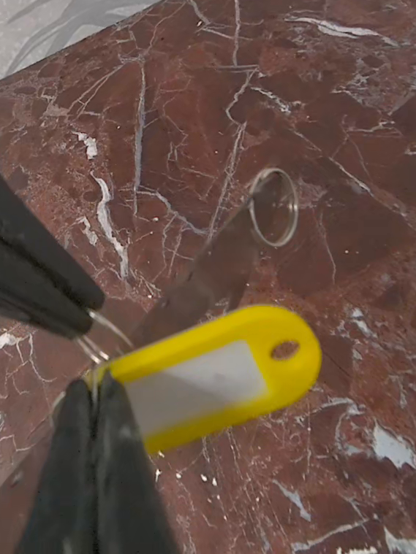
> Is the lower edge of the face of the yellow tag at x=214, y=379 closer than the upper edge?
nope
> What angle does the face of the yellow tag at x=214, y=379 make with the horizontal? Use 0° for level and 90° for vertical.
71 degrees
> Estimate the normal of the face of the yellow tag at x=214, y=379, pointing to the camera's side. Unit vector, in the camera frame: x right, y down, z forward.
[0.20, 0.56, -0.80]
